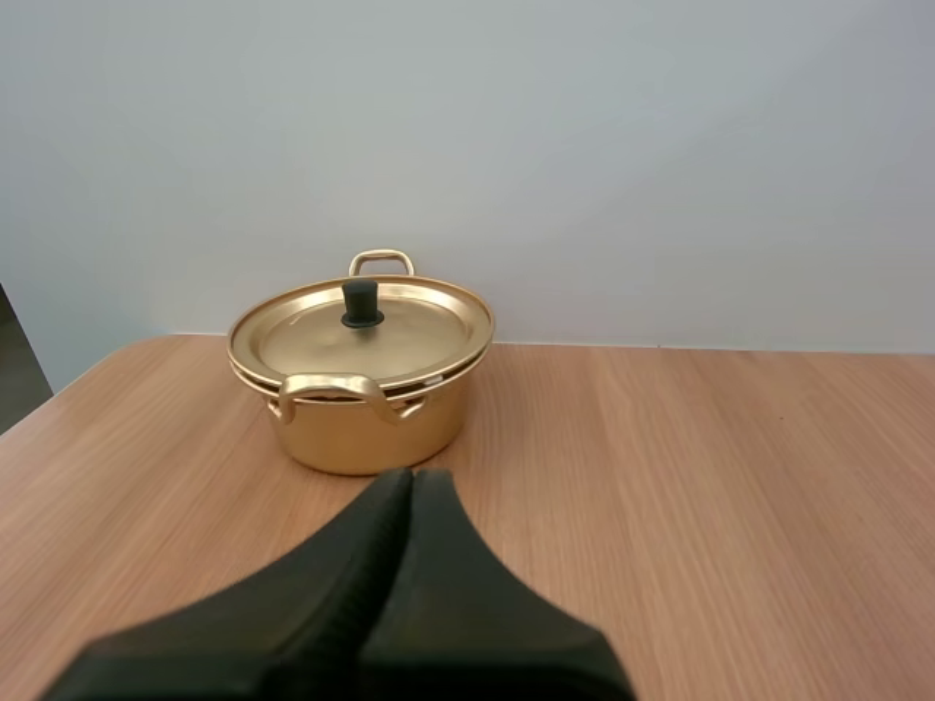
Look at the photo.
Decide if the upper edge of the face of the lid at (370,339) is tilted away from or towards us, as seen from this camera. Away
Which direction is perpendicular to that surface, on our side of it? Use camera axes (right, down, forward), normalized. x=-0.01, y=-0.90, z=-0.44
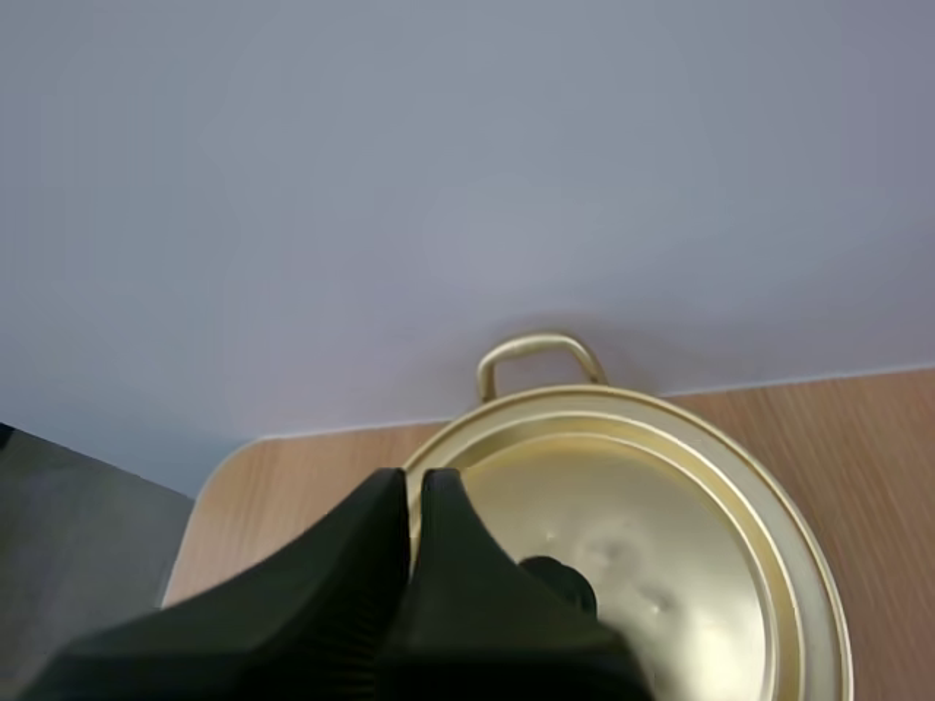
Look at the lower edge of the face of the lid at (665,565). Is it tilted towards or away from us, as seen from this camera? Towards
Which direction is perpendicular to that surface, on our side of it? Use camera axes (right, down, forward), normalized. x=-0.31, y=-0.56, z=-0.77
